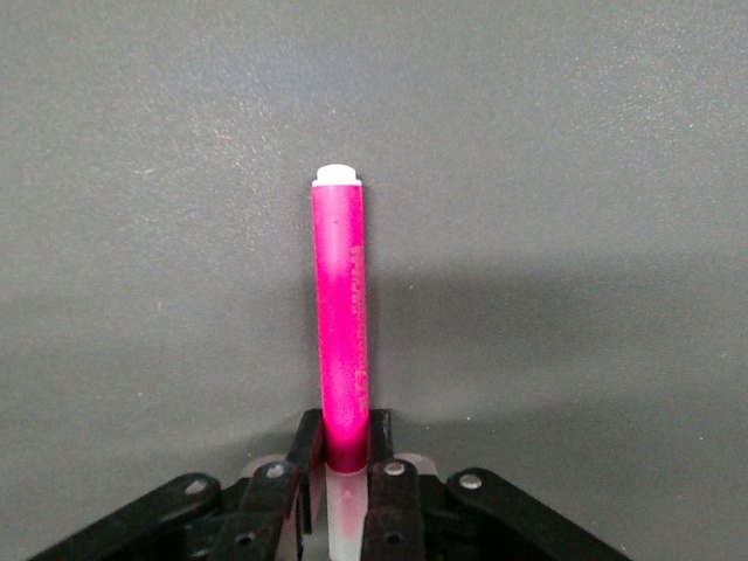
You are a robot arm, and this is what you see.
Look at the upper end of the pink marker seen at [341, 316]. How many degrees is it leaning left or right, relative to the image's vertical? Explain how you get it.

Ends: upper [339, 165]; lower [344, 473]
Result: left by 1°

